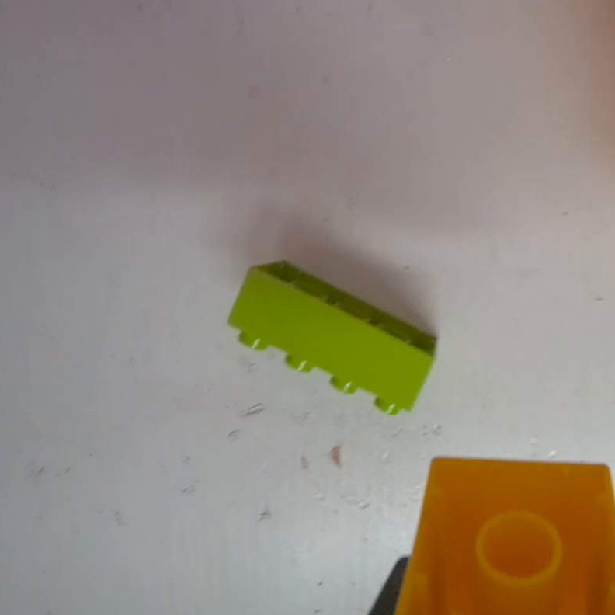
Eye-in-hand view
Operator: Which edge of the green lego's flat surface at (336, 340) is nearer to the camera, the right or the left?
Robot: right
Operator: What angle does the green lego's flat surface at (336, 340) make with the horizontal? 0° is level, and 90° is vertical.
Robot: 1°
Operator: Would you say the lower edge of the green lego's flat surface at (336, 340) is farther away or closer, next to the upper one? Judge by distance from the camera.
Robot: farther away
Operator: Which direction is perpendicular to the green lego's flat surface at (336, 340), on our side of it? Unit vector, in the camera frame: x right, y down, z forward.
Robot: x=-0.25, y=0.15, z=-0.95
